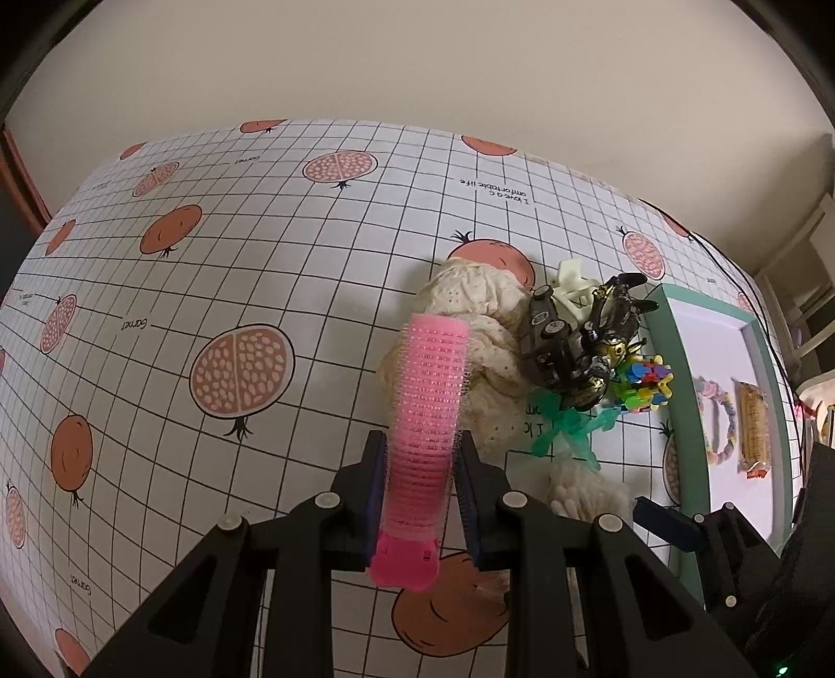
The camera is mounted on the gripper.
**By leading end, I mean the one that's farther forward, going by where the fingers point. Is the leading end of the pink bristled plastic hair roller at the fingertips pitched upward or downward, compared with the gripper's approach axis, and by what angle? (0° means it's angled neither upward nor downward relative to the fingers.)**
up by 75°

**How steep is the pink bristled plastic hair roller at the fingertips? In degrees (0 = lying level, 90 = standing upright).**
25°

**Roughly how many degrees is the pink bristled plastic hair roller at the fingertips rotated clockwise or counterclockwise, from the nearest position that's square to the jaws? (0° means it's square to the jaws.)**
CW by 7°

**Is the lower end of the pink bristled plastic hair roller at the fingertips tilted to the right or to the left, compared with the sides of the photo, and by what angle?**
left by 8°

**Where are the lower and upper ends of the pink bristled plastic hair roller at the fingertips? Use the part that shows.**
(401, 589) and (439, 315)

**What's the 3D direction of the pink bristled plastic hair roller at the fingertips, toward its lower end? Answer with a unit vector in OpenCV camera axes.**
[-0.13, 0.99, -0.07]

